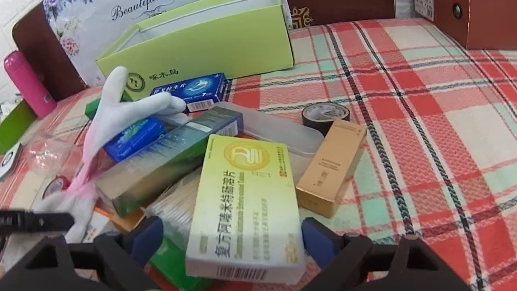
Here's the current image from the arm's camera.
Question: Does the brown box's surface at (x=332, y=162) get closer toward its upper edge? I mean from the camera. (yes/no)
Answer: No.

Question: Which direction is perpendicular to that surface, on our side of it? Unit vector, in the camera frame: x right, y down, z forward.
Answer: [-0.17, -0.69, -0.71]

